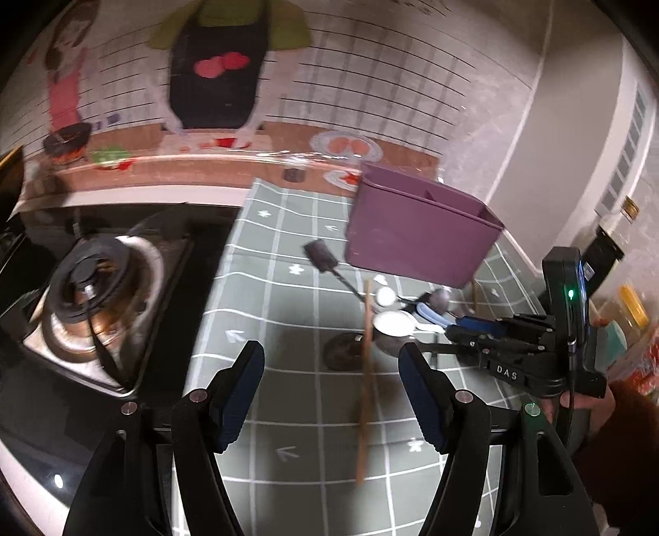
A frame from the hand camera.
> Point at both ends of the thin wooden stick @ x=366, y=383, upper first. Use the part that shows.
x=367, y=279 and x=360, y=485
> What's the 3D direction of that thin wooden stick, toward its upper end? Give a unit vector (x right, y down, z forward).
(0.10, -0.66, 0.74)
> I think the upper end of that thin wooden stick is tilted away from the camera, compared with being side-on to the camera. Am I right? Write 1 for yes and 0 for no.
1
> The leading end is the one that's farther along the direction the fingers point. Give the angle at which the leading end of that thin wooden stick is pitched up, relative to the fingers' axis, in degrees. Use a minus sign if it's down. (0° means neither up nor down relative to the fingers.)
29
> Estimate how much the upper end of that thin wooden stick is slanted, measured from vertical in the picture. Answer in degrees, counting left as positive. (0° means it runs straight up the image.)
-2
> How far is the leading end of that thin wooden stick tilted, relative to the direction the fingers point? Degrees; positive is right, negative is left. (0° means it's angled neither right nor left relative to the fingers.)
7
